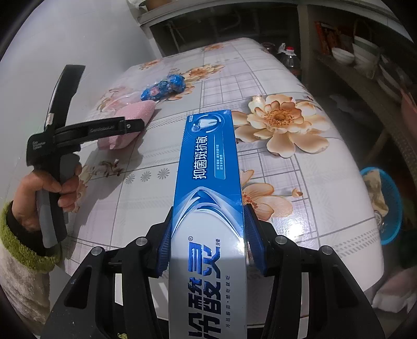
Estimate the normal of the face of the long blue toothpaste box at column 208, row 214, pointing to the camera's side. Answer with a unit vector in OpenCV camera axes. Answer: x=-0.18, y=-0.55, z=-0.82
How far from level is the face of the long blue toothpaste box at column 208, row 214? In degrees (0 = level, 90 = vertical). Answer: 5 degrees
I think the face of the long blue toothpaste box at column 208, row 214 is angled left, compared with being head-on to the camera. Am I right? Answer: Yes
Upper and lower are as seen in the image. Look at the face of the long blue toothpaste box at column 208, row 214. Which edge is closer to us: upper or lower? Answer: Lower
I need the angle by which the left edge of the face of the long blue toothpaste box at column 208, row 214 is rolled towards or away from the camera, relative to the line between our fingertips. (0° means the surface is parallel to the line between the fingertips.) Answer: Away by 9 degrees
